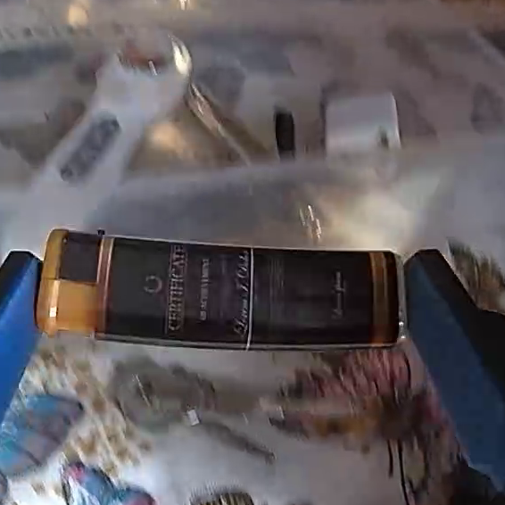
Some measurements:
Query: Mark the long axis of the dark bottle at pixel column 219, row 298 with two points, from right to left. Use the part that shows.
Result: column 403, row 302 and column 36, row 280
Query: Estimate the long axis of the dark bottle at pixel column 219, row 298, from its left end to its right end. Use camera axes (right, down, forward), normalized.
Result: (0.99, 0.06, 0.15)
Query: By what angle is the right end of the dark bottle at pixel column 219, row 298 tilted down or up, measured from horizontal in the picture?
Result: Down by 3°.
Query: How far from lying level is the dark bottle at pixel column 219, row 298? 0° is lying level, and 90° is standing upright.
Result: 1°.
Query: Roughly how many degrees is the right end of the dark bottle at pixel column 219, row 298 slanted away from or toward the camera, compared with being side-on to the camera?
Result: Away by 6°.
